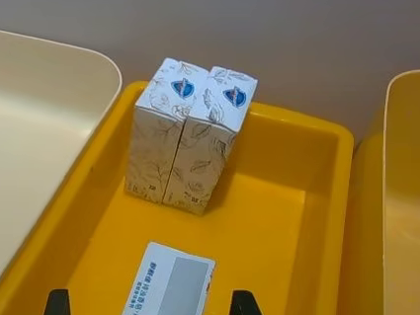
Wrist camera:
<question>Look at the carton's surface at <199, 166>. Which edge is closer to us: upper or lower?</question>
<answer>upper</answer>
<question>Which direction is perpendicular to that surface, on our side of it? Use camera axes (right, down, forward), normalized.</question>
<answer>x=-0.24, y=0.66, z=-0.71</answer>
